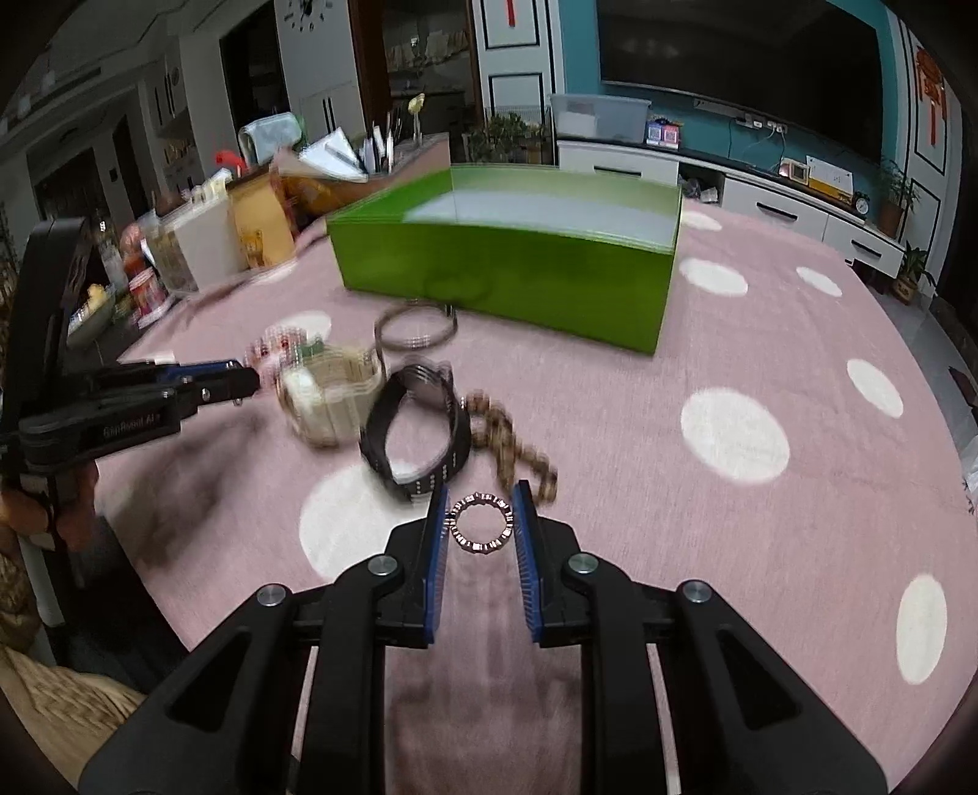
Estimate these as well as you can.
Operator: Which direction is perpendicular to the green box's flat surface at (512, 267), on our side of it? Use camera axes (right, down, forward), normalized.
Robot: (-0.46, 0.66, -0.59)
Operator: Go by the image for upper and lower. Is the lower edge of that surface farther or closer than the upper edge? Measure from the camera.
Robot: Farther.
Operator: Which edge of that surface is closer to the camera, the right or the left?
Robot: Right.
